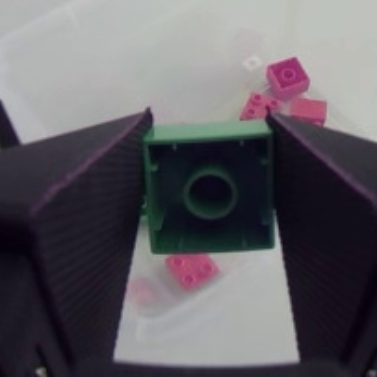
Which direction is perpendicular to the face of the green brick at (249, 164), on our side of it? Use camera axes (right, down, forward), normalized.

(-0.10, 0.46, -0.88)

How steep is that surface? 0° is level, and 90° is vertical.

47°

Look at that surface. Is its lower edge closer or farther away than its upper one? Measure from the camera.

Farther away

